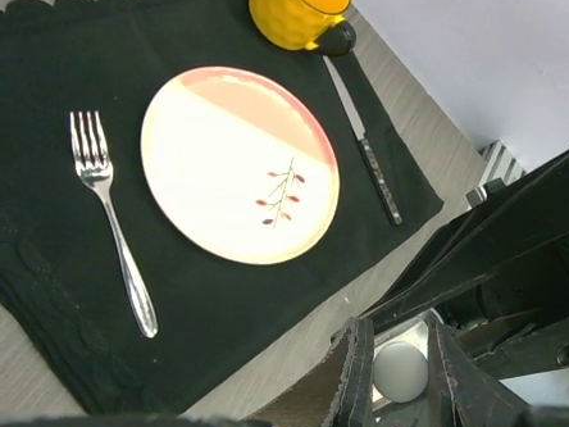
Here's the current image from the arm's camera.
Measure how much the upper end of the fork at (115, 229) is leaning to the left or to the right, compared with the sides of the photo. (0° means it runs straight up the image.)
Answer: 19 degrees to the left
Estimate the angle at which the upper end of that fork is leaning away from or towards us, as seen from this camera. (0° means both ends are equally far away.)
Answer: 12 degrees away from us
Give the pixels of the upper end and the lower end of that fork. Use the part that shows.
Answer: (76, 111) and (152, 337)
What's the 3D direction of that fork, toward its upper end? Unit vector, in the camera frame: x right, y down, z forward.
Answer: [-0.30, -0.94, 0.15]
